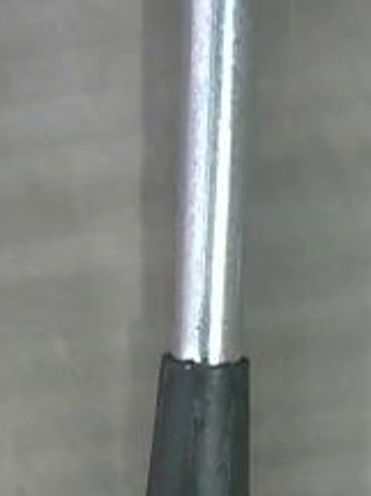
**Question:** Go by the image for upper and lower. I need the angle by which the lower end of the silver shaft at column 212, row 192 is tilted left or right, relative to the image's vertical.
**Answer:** left by 3°

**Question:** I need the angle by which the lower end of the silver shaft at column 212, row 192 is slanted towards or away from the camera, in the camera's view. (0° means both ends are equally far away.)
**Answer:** towards by 10°

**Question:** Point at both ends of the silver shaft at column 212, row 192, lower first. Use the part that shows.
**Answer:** column 204, row 362 and column 220, row 0

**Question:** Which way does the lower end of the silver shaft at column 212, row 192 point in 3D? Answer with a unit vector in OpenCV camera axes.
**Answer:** x=-0.04, y=0.99, z=-0.11

